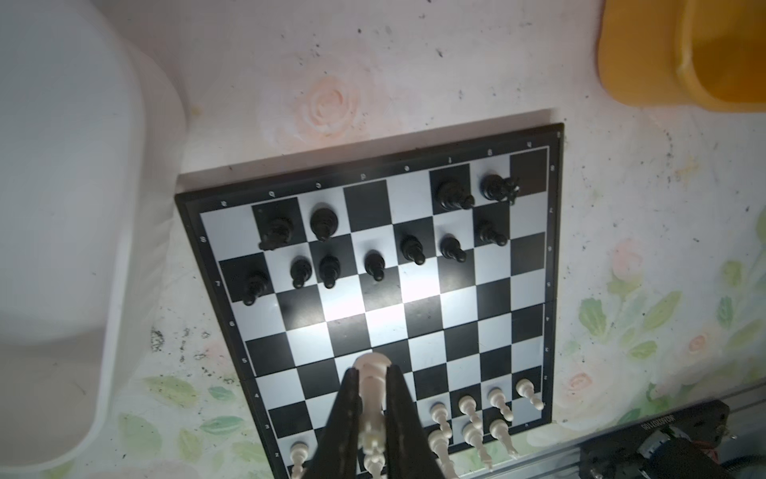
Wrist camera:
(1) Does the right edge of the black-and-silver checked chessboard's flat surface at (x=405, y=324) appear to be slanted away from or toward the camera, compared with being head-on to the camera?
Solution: away from the camera
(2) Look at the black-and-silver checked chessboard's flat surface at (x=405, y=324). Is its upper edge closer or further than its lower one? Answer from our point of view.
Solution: closer
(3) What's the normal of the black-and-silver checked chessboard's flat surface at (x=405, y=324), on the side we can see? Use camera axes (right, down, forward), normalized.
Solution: [0.18, 0.30, -0.94]
